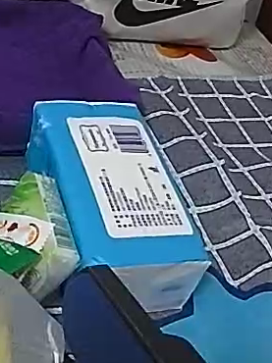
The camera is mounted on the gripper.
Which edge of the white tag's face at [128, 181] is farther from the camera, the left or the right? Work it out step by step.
Normal (right, down, forward): x=0.34, y=-0.71, z=-0.62
Result: the right edge
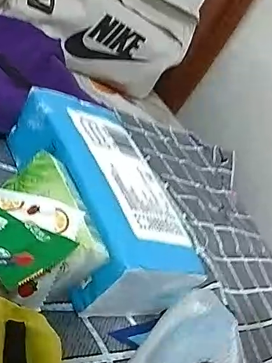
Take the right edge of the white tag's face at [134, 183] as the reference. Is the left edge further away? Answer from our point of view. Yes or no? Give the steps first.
Normal (right, down, forward): x=0.63, y=-0.66, z=-0.40
Result: no
